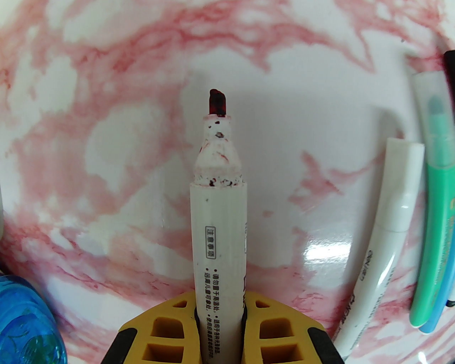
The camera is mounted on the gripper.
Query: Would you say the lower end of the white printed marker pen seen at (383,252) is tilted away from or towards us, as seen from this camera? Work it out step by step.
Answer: Ends: lower (334,355); upper (406,140)
Axis, upper to lower (right, down, forward): [-0.03, 0.97, 0.25]
Result: Away
